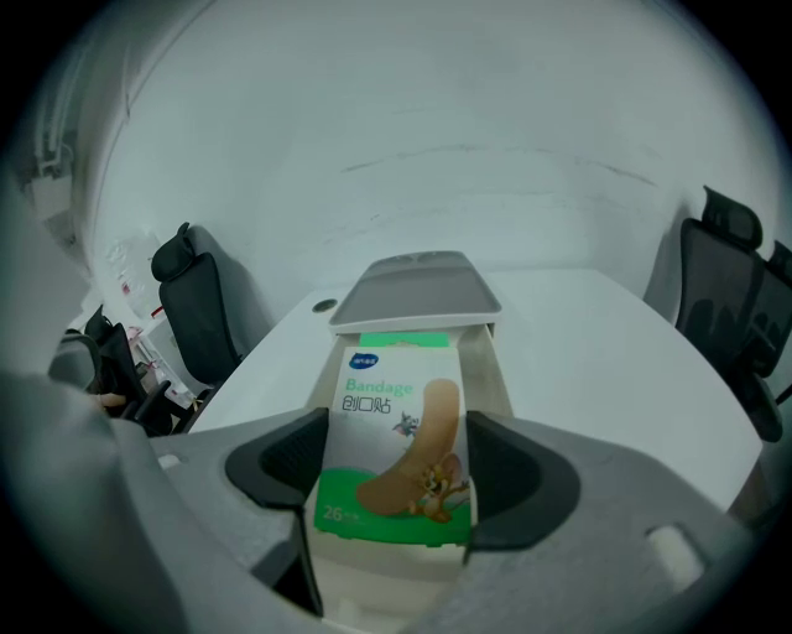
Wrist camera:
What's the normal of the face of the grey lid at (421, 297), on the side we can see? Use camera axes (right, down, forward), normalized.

(-0.16, -0.82, -0.54)

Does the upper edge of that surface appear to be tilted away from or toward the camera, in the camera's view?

Away

